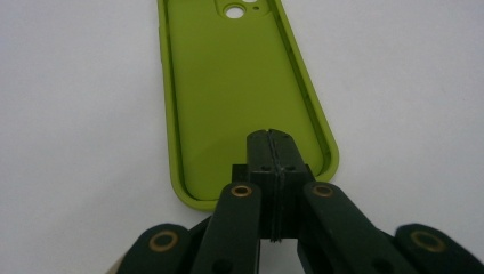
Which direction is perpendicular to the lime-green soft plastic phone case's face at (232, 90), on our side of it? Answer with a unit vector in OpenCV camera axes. (-0.01, -0.40, -0.92)
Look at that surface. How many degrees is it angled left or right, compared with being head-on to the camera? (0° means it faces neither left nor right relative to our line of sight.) left by 3°
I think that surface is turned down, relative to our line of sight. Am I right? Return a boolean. false
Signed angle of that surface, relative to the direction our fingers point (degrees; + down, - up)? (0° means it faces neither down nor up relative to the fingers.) -41
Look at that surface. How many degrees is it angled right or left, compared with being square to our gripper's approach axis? left by 1°
